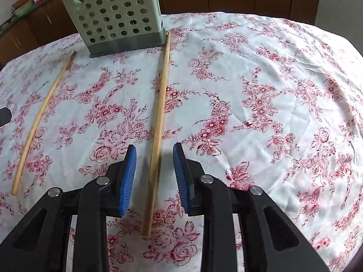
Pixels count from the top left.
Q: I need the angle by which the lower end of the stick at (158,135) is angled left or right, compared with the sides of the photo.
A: left by 6°
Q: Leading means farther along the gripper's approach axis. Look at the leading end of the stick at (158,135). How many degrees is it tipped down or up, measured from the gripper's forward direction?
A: up by 39°
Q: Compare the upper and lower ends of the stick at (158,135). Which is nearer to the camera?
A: the lower end
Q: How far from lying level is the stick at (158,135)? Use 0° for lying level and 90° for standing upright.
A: 1°
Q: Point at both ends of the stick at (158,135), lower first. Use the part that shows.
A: (145,236) and (169,32)
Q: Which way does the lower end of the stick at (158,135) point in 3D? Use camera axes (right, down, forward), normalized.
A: x=-0.03, y=0.89, z=-0.45
